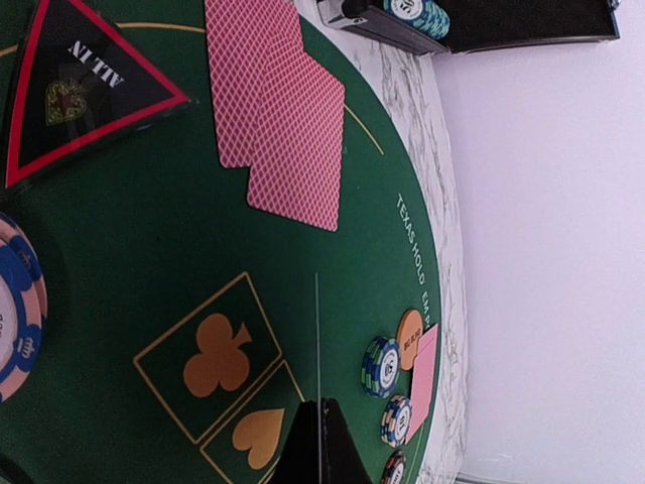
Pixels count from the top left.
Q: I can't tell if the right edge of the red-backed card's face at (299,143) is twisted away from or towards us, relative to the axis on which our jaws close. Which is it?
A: Away from us
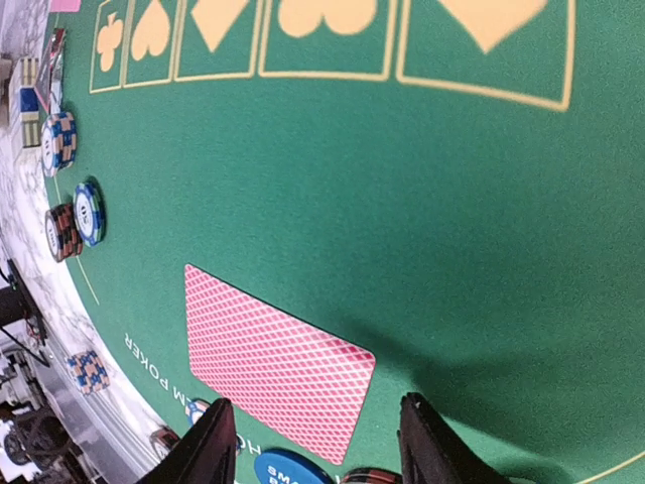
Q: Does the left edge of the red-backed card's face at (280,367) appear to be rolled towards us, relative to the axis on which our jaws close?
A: No
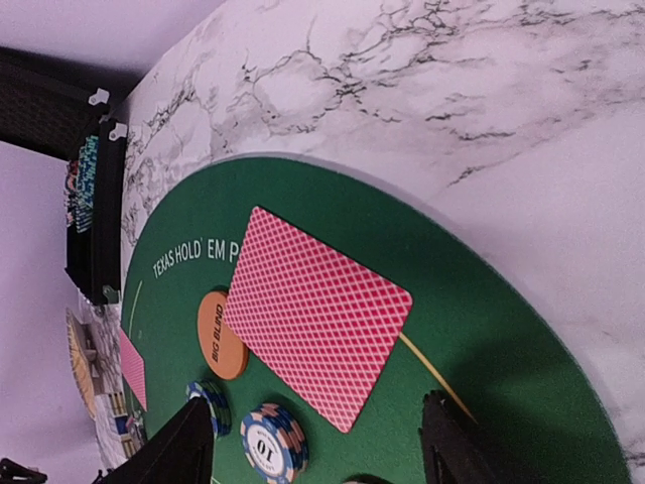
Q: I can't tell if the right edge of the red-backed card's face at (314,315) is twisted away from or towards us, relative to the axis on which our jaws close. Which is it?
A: Towards us
